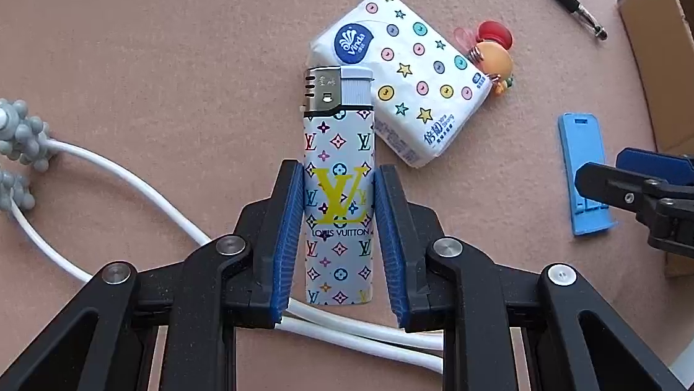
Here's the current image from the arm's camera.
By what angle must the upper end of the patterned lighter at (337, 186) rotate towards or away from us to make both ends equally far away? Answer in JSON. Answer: {"turn": "away", "degrees": 6}
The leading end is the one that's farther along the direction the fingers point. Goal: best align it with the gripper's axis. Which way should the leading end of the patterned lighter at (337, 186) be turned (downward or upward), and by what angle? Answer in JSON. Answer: {"turn": "down", "degrees": 63}
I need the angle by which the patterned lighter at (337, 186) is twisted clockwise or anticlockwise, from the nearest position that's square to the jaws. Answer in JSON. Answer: {"direction": "anticlockwise", "degrees": 2}
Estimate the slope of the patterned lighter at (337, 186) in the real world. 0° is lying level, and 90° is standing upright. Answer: 14 deg
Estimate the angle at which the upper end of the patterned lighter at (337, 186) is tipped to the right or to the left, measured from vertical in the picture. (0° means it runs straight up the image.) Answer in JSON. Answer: {"direction": "left", "degrees": 1}
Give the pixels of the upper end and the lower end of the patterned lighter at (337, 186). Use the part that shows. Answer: (335, 66) and (340, 305)
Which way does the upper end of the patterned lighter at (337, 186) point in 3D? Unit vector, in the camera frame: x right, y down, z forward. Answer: [-0.02, -0.99, -0.12]
